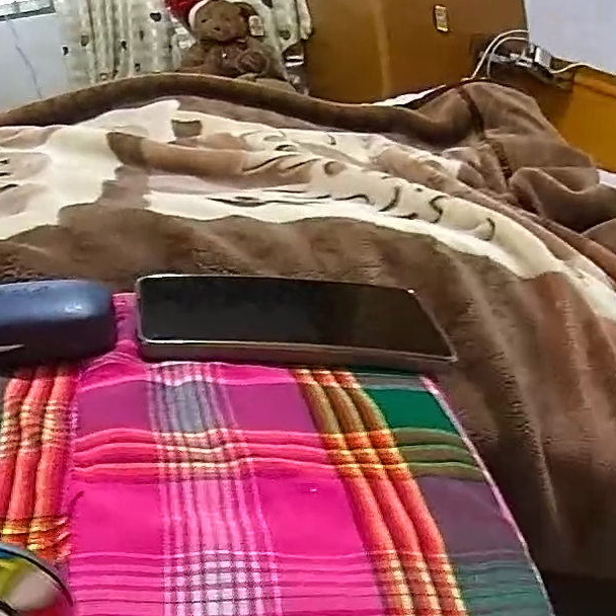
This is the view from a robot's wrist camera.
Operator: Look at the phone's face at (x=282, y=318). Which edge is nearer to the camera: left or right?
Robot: The left edge.
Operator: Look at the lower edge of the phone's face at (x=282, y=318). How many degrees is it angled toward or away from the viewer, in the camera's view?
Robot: Toward the viewer by 61 degrees.
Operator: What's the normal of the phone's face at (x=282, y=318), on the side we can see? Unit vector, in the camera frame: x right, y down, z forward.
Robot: [0.12, -0.88, -0.47]
